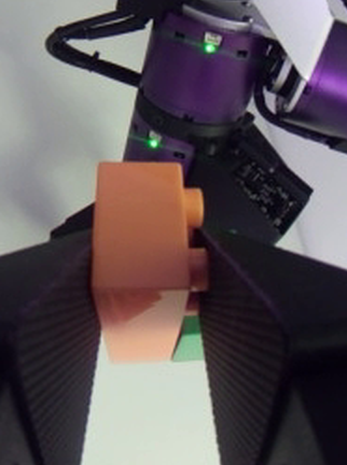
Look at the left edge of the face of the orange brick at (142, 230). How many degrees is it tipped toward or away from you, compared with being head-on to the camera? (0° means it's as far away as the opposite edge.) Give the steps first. Normal (right, down, forward): x=0.06, y=-0.45, z=-0.89
Result: 0 degrees
